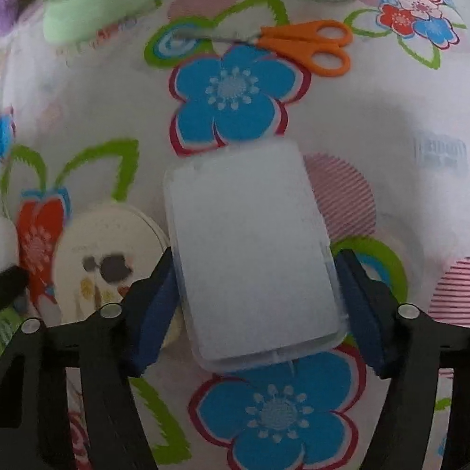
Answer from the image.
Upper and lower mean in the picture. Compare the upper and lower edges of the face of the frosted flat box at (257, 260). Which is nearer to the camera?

The lower edge.

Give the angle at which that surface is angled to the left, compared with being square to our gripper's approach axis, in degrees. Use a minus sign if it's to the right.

4

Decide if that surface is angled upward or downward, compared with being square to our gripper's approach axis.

Up.

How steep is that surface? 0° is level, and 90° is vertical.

4 deg.

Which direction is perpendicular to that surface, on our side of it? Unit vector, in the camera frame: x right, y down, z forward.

x=-0.13, y=-0.24, z=-0.96

